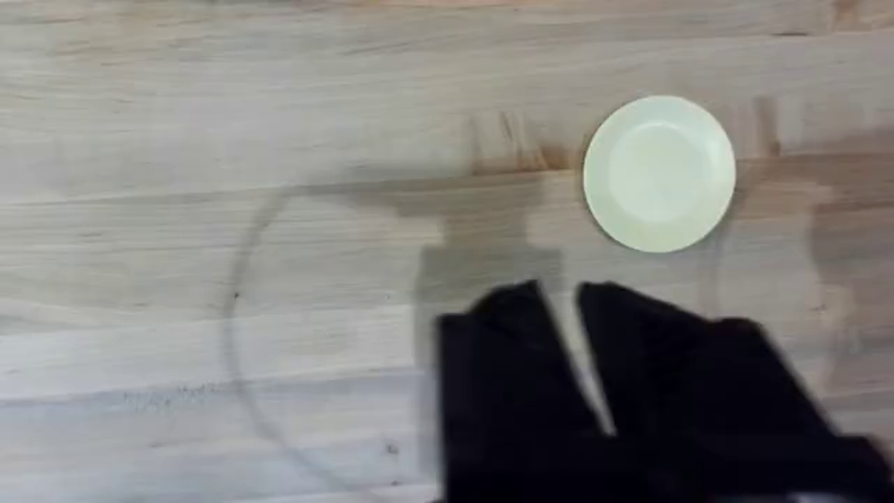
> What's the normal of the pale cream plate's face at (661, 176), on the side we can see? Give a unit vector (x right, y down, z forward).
x=0.05, y=0.07, z=-1.00
